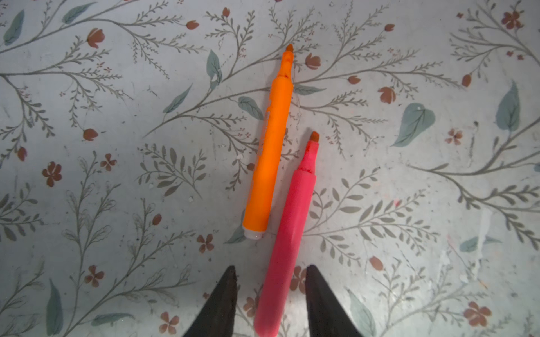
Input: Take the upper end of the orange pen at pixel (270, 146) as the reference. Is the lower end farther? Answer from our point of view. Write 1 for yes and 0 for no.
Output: 0
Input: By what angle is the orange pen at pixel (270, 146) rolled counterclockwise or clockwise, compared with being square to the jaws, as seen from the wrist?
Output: Clockwise by 14 deg.
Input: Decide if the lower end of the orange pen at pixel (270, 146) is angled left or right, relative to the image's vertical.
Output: Left.
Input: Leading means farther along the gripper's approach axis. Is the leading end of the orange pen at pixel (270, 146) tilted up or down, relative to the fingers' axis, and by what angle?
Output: Up by 59 deg.
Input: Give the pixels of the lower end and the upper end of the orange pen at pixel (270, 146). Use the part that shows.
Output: (252, 239) and (290, 44)
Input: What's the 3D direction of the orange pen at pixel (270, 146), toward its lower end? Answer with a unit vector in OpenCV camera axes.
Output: x=-0.20, y=0.98, z=-0.08
